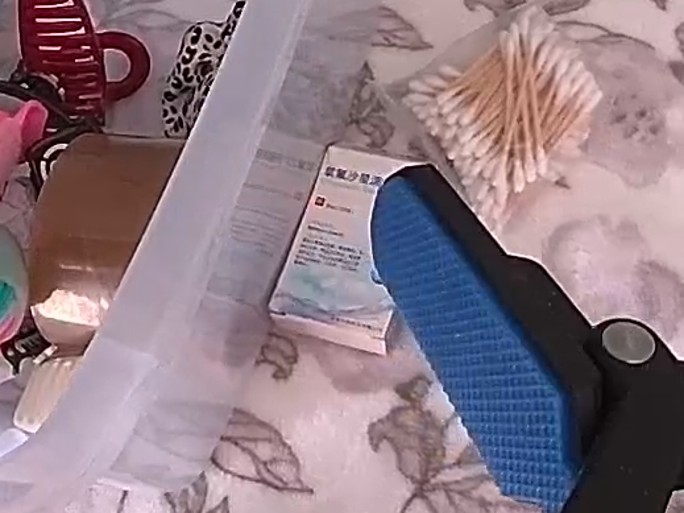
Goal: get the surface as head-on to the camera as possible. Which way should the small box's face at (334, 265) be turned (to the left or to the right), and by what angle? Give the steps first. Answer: Normal (right, down, forward): [-0.09, -0.33, -0.94]
Result: turn it 6° to the right
